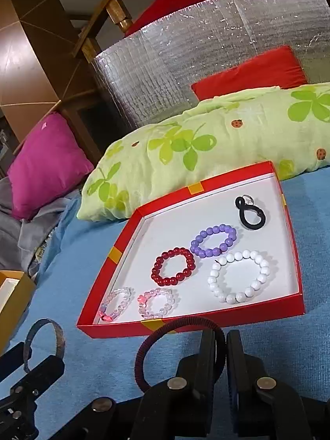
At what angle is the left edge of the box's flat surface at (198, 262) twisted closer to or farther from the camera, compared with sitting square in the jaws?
Farther by 23°.
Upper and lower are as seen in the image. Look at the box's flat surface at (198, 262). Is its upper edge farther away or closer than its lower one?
Farther away.
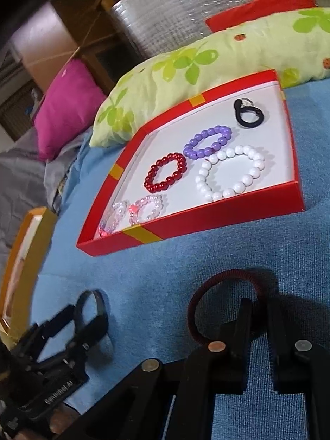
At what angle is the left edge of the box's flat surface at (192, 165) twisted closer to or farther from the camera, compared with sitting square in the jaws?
Farther by 19°.
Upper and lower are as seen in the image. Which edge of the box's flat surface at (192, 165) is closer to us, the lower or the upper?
Lower.
